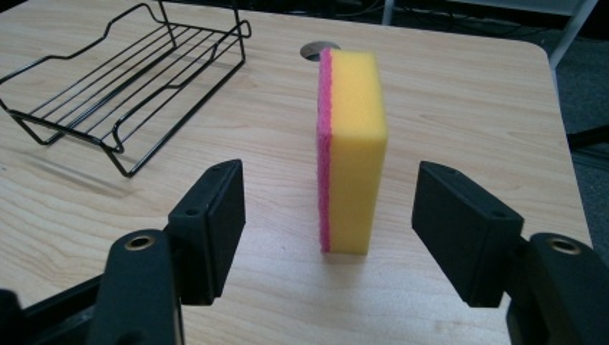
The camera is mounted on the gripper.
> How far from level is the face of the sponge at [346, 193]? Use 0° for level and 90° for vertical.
89°
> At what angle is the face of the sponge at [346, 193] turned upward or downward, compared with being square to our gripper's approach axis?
33° down
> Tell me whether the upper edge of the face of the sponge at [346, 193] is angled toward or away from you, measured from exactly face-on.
toward
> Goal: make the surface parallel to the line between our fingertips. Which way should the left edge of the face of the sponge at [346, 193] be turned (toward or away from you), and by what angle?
turn it 6° toward me
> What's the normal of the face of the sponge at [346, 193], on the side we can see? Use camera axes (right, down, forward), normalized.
(-0.11, 0.77, -0.63)
